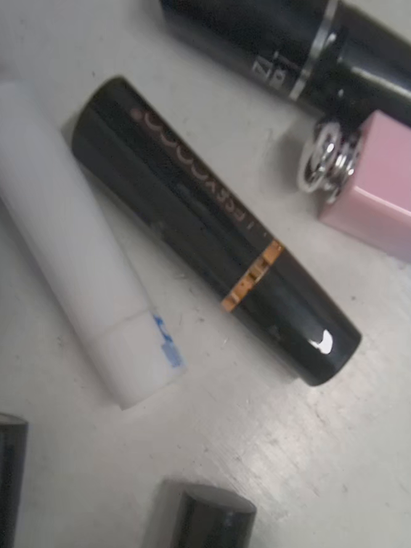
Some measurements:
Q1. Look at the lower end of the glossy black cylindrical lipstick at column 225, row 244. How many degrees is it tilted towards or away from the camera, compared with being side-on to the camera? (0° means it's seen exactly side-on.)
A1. towards the camera by 4 deg

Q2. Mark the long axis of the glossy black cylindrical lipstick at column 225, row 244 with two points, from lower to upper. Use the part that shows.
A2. column 341, row 368 and column 90, row 98

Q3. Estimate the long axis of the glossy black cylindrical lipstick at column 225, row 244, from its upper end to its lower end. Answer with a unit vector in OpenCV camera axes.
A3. [0.72, 0.69, -0.05]

